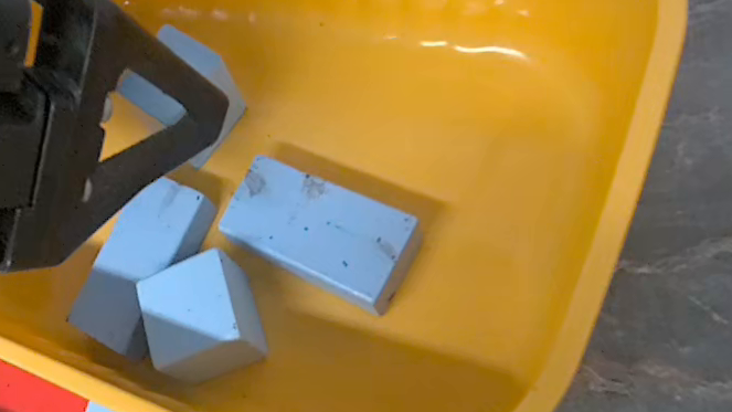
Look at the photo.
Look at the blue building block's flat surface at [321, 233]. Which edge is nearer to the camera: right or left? Right
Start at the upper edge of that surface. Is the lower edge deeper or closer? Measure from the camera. Closer
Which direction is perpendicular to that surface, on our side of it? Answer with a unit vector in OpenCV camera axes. (-0.18, -0.40, -0.90)
